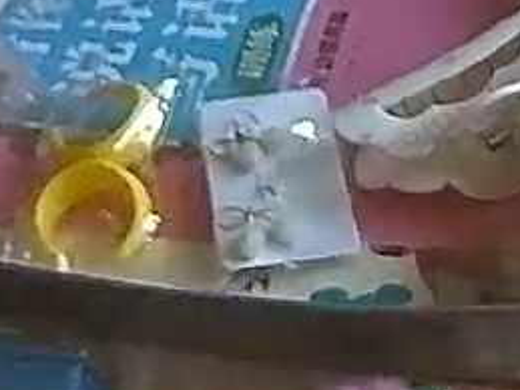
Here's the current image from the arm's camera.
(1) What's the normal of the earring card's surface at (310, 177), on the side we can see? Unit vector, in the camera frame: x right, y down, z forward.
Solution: [-0.02, -0.54, -0.84]
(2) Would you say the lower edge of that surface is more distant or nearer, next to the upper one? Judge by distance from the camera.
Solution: Nearer.
